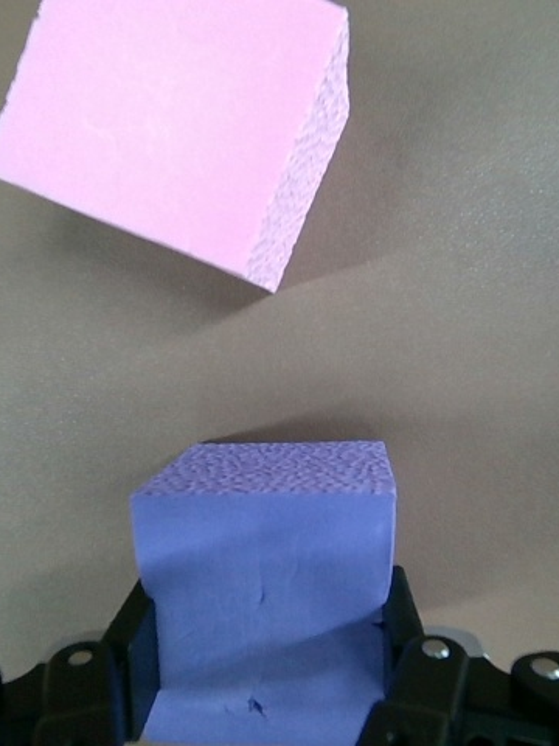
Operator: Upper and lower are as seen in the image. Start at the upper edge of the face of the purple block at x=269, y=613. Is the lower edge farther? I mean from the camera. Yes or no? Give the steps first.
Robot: Normal (right, down, forward): x=-0.10, y=0.12, z=-0.99
Result: yes
